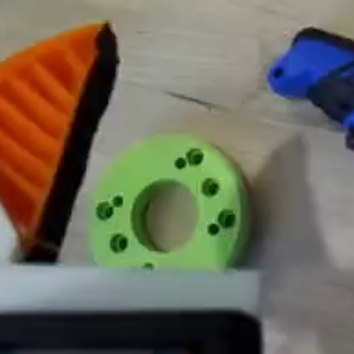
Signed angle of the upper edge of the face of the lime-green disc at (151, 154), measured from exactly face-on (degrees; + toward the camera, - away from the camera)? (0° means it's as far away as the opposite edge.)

-11

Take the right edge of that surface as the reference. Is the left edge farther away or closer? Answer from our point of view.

farther away

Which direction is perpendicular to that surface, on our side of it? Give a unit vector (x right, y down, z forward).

(-0.30, -0.15, -0.94)

